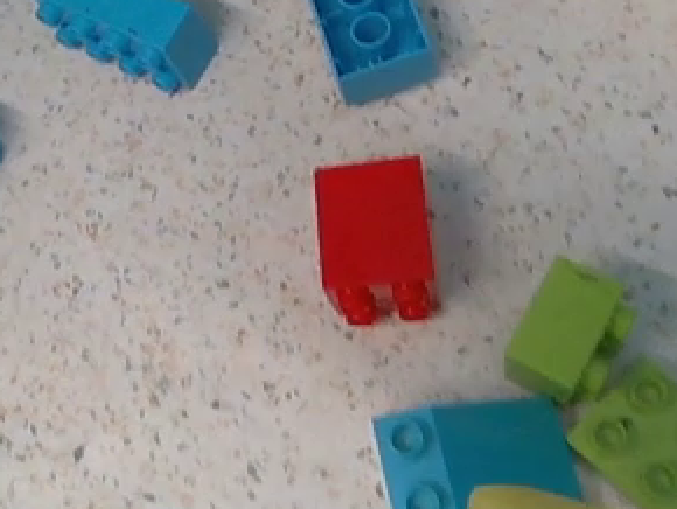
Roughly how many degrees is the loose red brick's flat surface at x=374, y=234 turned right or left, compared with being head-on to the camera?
left by 8 degrees

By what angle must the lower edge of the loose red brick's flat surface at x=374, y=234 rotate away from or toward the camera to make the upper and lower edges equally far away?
turn it away from the camera by 19 degrees

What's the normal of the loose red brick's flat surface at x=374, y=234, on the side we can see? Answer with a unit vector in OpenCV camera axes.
(-0.16, -0.30, -0.94)

